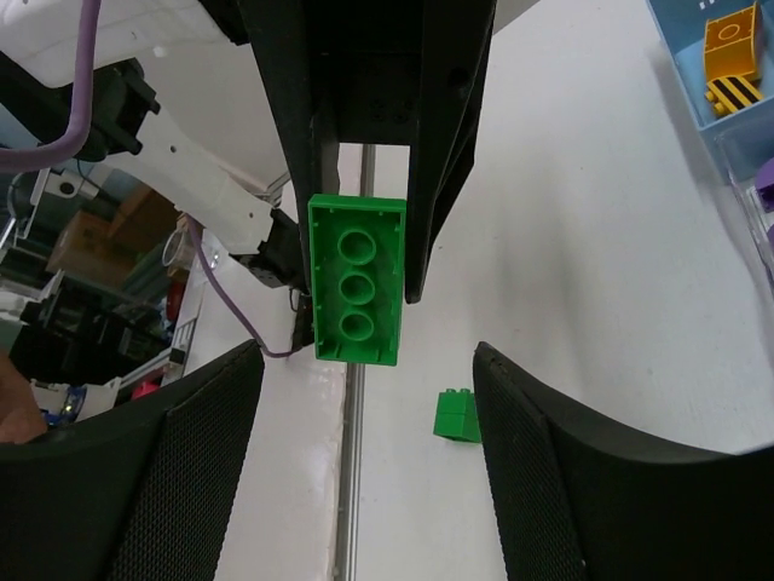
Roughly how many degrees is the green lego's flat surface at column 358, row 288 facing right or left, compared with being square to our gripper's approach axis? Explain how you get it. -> Normal (right, down, forward): [-0.11, 0.45, -0.88]
Fingers: [0.01, -0.77, 0.64]
Result: left by 6°
